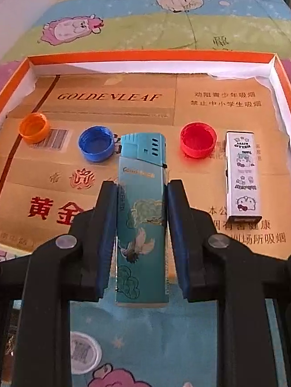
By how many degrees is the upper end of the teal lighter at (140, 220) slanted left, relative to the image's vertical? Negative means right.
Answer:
-1
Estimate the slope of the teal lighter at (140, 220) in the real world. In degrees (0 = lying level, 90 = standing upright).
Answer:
10 degrees
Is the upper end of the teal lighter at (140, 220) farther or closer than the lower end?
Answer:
farther
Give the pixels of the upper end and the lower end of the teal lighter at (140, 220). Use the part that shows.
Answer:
(141, 132) and (139, 306)
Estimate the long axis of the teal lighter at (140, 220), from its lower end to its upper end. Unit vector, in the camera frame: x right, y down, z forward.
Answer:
(0.01, -0.95, 0.32)
